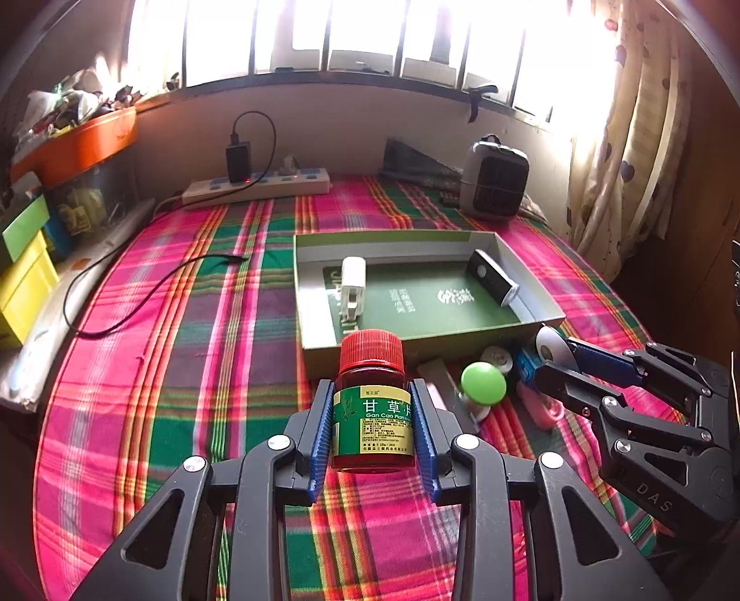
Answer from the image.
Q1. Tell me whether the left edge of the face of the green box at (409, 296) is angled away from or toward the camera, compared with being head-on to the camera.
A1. toward

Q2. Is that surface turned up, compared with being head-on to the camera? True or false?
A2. true

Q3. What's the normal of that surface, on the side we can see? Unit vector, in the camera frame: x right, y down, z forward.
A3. [0.11, -0.73, -0.67]

